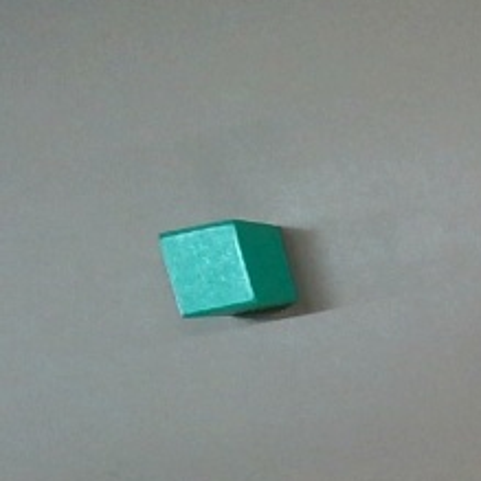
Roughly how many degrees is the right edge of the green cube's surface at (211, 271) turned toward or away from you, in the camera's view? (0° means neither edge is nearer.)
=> Toward by 32 degrees.
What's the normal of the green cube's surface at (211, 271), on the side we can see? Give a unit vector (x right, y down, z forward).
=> [-0.50, -0.02, -0.86]
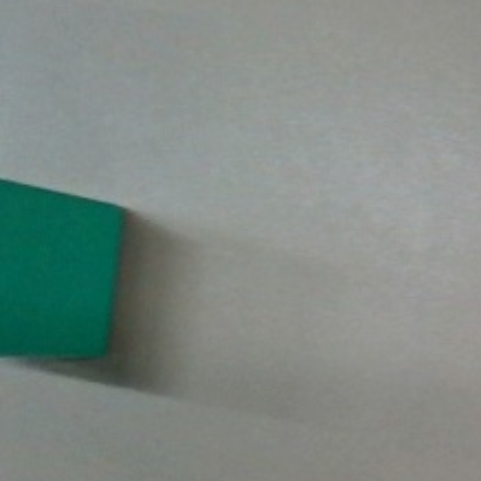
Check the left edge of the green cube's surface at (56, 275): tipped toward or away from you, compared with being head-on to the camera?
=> Toward.
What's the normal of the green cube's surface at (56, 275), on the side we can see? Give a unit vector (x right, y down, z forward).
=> [0.77, 0.11, -0.63]
